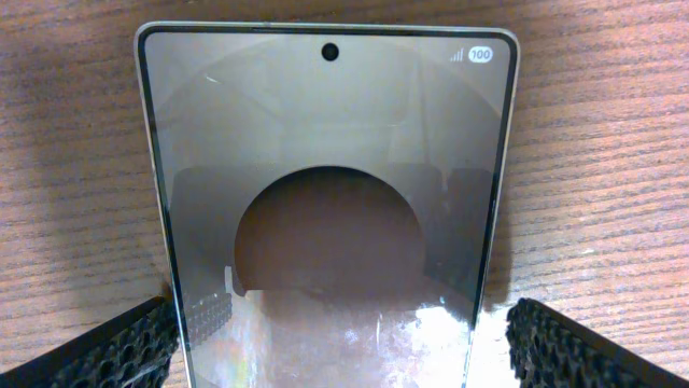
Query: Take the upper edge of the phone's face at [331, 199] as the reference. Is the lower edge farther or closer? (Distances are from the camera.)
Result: farther
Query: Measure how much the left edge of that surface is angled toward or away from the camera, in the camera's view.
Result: toward by 1°
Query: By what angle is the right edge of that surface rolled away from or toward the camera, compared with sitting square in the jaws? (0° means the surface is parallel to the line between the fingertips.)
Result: away by 4°
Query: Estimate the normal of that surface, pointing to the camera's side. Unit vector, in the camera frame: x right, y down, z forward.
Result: x=0.06, y=0.29, z=-0.95
